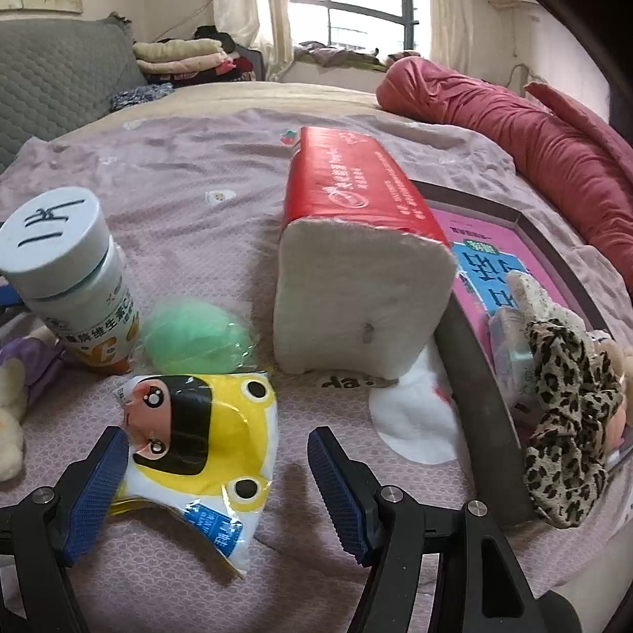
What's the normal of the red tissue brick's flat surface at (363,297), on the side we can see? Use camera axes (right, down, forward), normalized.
x=-0.01, y=0.69, z=-0.72
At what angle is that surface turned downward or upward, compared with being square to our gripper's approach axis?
downward by 36 degrees
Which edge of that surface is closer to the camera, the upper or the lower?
the upper edge
